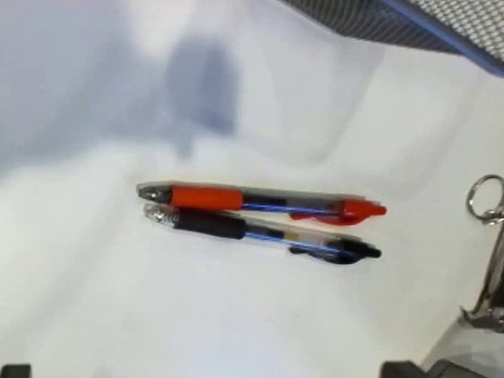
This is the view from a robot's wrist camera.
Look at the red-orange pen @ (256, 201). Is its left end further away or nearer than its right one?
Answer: nearer
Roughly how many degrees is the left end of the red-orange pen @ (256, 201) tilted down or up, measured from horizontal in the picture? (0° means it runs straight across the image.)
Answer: up by 5°
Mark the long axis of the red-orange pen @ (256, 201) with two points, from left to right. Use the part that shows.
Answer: (137, 191) and (386, 212)
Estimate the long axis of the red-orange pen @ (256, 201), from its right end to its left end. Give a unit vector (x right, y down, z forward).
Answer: [-0.86, -0.10, -0.50]
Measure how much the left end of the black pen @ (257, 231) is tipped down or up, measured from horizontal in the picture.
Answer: up by 11°
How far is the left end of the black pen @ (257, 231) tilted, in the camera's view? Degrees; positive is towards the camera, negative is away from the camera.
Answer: 33
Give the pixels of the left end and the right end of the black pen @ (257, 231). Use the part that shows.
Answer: (143, 209) and (380, 256)
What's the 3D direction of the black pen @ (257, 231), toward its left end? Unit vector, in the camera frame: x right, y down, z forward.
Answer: [-0.84, -0.21, -0.51]
